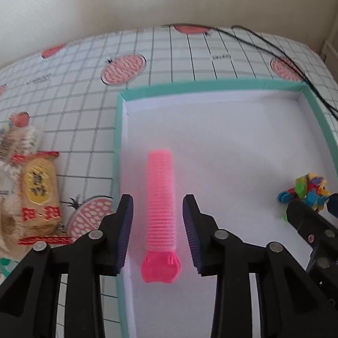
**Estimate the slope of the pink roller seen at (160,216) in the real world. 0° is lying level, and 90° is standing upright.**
3 degrees

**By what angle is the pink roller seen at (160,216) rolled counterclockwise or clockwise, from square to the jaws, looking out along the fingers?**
0 degrees

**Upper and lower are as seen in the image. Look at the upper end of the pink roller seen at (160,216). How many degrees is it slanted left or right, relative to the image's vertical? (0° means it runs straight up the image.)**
0 degrees

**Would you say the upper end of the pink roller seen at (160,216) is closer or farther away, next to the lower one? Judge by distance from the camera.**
Farther away

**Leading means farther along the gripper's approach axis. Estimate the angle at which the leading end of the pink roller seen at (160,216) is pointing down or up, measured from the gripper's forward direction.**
Up by 47 degrees

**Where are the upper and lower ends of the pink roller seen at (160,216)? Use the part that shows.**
(160,149) and (160,283)

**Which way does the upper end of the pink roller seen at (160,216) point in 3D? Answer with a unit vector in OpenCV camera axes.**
x=-0.03, y=-0.92, z=0.39

